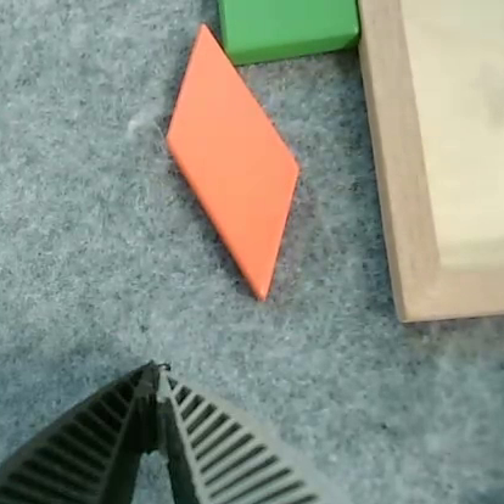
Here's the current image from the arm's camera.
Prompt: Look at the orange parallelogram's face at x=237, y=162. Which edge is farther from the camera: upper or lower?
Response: the upper edge

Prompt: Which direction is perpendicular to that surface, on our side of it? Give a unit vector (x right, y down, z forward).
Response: [0.02, -0.23, -0.97]

